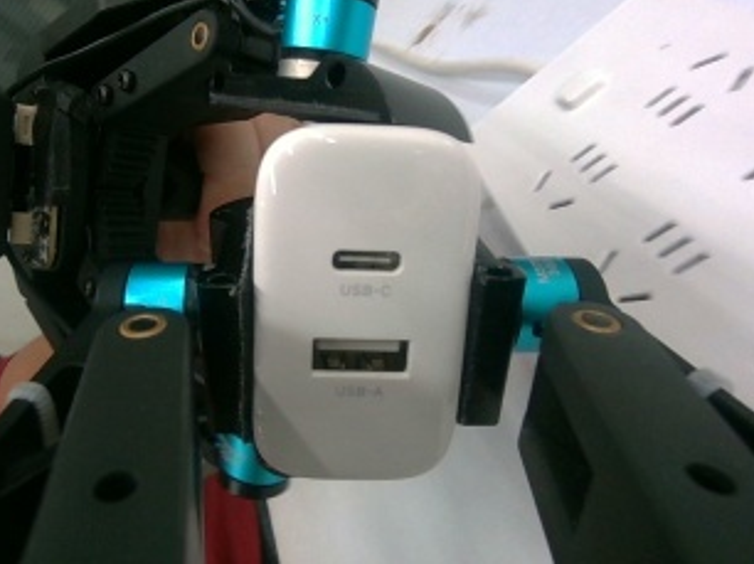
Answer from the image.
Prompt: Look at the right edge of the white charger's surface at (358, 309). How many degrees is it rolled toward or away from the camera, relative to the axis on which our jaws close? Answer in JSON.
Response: {"direction": "none", "degrees": 0}

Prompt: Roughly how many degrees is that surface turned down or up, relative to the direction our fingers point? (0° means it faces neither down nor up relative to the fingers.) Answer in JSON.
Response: {"direction": "up", "degrees": 7}

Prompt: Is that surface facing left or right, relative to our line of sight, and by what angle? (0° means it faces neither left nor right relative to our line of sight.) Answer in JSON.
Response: {"direction": "right", "degrees": 7}

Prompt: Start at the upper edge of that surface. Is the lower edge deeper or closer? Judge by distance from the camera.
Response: Deeper.

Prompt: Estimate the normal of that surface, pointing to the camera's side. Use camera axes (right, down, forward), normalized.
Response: x=0.16, y=0.22, z=-0.96

